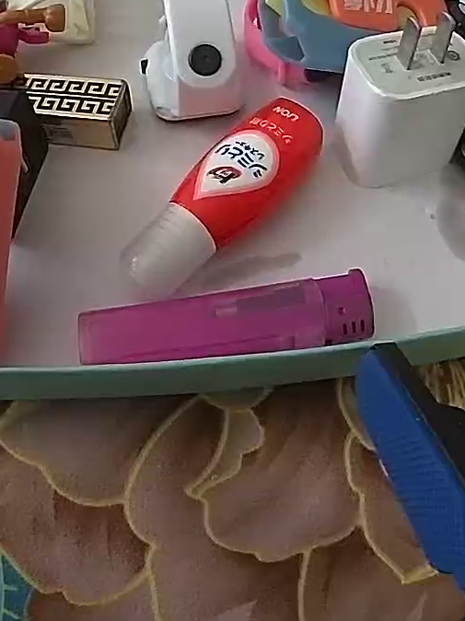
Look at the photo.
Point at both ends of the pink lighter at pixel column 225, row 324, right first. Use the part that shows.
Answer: column 371, row 303 and column 78, row 339
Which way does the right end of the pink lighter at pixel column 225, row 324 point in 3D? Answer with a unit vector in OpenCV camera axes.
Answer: (0.99, -0.12, 0.06)
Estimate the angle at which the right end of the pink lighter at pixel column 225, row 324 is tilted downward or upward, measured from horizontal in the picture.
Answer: Up by 7°
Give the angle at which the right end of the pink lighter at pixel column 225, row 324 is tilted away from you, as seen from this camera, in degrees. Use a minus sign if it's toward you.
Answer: 3
